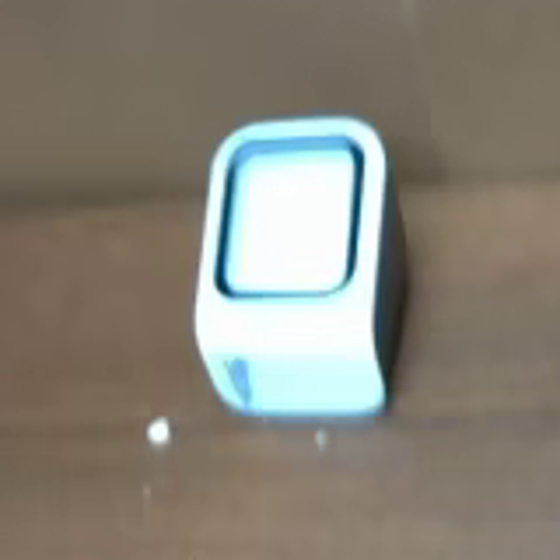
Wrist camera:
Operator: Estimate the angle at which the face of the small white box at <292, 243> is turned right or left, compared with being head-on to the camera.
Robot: 22° left
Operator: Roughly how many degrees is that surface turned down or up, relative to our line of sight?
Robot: 24° up
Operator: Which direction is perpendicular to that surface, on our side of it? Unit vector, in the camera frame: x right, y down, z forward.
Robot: x=-0.35, y=-0.36, z=-0.86
